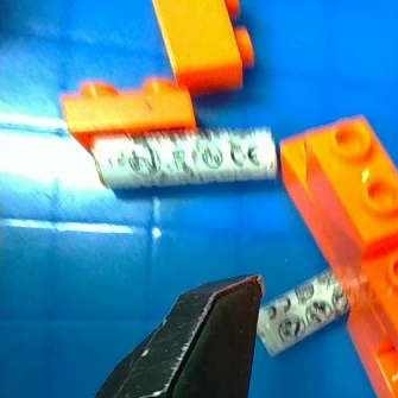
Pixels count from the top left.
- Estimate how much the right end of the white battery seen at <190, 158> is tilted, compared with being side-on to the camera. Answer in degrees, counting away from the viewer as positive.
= -1
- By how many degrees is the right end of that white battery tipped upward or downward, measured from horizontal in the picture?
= 5° up.
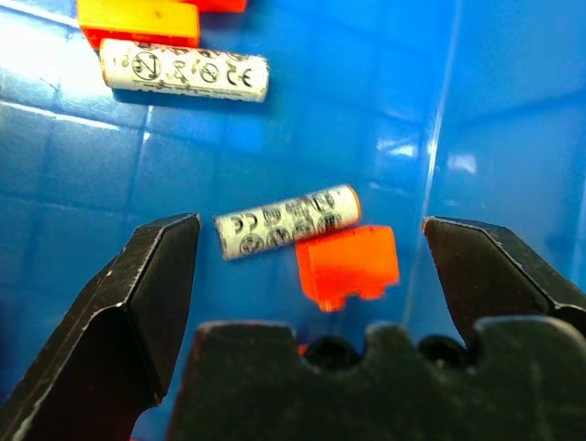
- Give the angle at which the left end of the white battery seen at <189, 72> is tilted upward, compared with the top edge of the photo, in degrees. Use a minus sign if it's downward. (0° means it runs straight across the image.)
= 7
